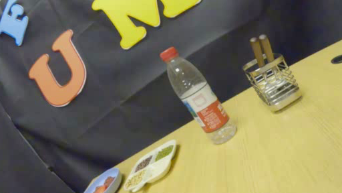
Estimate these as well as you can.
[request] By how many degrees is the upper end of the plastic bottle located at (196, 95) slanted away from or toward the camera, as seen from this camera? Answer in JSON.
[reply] {"direction": "toward", "degrees": 4}
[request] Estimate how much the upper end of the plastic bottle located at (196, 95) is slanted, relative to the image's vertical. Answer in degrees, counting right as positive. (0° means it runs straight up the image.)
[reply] -33
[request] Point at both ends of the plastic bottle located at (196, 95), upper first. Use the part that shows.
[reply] (166, 49) and (226, 141)
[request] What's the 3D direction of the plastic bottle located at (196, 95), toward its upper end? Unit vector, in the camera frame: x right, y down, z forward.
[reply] (-0.51, -0.86, -0.01)
